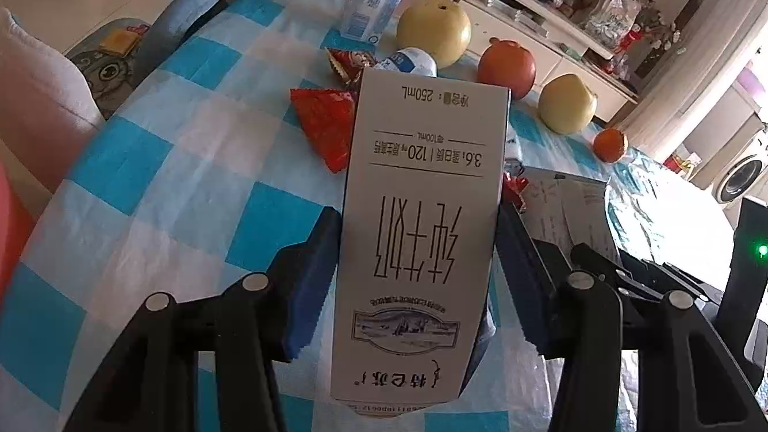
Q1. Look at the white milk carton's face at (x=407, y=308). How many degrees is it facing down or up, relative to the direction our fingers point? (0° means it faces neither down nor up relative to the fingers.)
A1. Up by 19°.

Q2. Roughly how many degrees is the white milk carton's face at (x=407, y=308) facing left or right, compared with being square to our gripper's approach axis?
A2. Right by 4°.

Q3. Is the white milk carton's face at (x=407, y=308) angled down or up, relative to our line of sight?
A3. Down.

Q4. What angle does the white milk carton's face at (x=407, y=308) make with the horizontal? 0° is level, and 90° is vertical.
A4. 50°.

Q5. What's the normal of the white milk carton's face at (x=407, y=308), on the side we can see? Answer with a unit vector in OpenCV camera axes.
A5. [-0.02, 0.19, -0.98]

